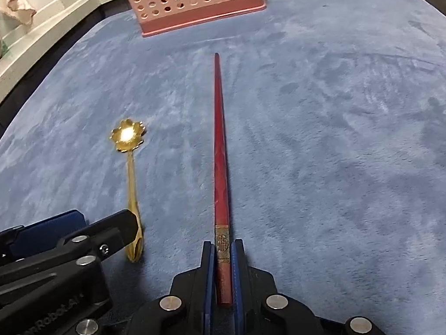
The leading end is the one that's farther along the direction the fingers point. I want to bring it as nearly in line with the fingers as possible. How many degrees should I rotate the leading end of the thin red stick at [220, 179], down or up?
Turn it 36° down
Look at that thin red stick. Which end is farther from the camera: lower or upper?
Upper
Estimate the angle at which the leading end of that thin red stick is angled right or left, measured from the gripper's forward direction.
2° left
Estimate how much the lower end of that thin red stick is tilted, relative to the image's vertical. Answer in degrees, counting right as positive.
2
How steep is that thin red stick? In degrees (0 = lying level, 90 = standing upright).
4°
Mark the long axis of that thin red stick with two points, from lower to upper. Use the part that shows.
[224, 306] and [217, 53]
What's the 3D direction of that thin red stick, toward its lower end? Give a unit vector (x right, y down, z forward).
(0.03, 0.74, -0.67)
